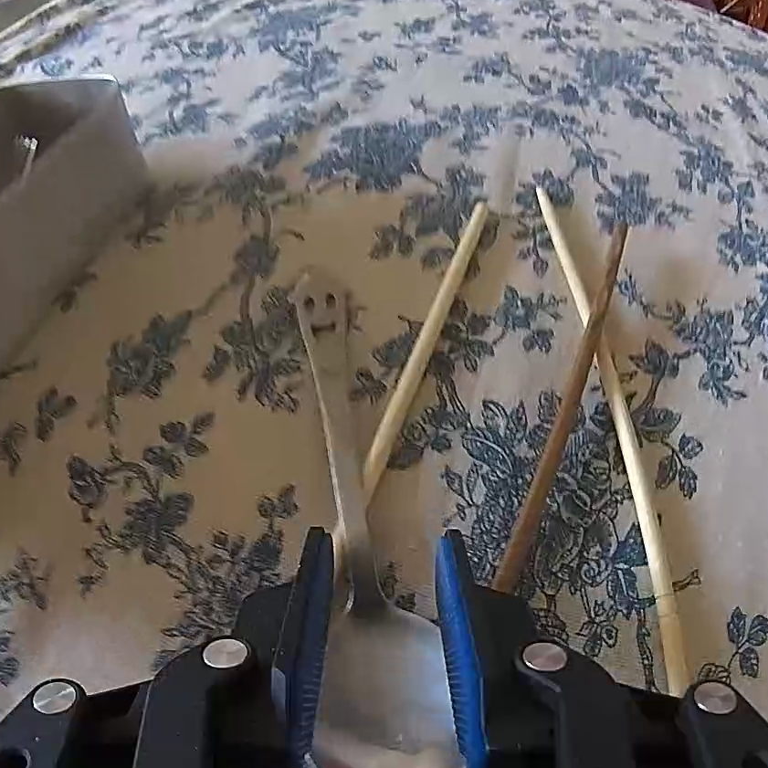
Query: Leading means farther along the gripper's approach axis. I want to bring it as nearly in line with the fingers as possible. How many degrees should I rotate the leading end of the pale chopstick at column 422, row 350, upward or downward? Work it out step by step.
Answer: Ends: upper column 485, row 202; lower column 359, row 498
Axis, lower to upper (right, down, forward): [0.36, -0.79, 0.49]
Fingers: [0.00, -0.21, 0.98]
Result: Turn it down by 46°
